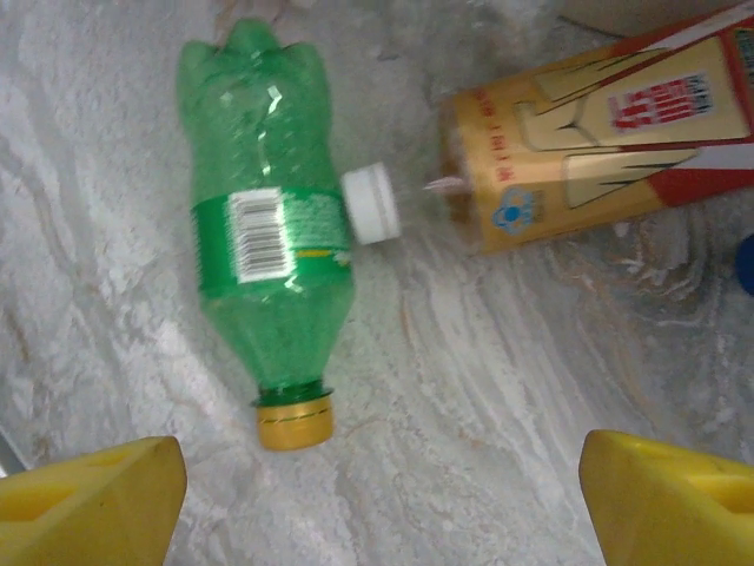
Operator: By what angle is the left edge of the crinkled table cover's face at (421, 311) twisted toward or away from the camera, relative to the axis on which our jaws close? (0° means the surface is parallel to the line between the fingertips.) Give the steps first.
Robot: Normal (right, down, forward): (-0.03, -0.07, -1.00)
Line between the fingertips: (1.00, -0.02, -0.01)
Result: Away by 1 degree
